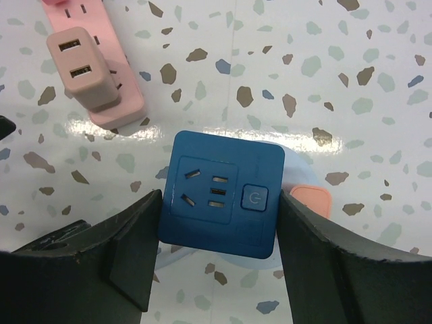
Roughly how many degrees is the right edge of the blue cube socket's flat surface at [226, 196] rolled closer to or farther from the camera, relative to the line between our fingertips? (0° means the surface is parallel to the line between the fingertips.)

0 degrees

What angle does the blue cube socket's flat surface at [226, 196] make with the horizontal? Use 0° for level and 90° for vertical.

2 degrees

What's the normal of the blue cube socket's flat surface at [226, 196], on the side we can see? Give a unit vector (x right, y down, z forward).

[-0.02, -0.09, -1.00]

